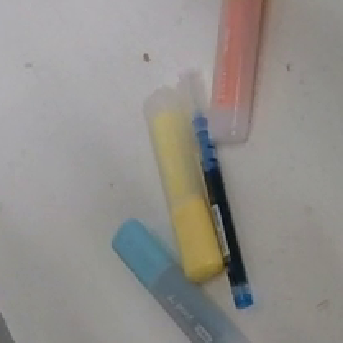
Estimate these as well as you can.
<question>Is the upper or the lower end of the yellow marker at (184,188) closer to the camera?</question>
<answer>The lower end.</answer>
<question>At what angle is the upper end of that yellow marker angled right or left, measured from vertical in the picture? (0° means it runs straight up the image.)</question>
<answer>Left by 13°.</answer>
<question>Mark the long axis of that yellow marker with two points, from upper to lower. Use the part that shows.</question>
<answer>(160,88) and (205,281)</answer>
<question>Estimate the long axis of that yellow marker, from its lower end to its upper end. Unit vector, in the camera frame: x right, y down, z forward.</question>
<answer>[-0.19, -0.83, 0.52]</answer>
